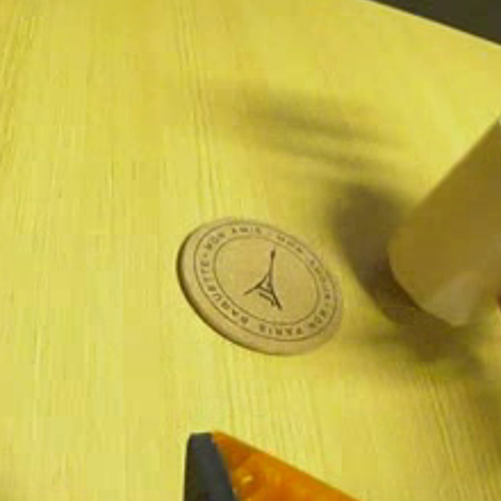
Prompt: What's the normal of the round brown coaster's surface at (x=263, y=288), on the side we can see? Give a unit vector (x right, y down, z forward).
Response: [0.42, -0.60, -0.68]

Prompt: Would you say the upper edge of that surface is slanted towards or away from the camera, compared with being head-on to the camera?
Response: Away.

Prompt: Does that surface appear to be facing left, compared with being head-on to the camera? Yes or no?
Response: No.

